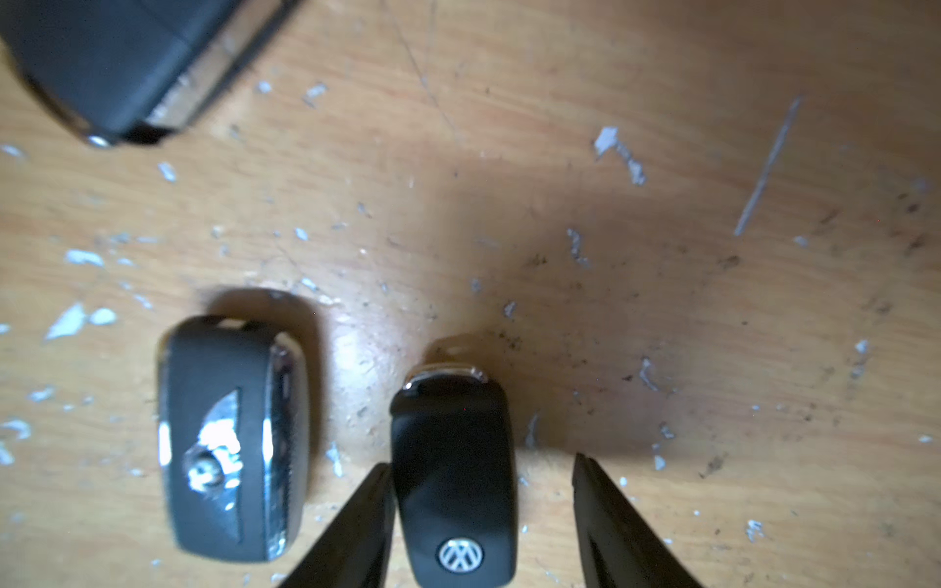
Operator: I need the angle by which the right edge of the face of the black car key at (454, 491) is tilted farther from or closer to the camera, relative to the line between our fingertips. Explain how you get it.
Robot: Normal (right, down, forward): [-0.03, 0.25, -0.97]
Line between the fingertips: [1.00, 0.01, -0.02]
Result: 0 degrees
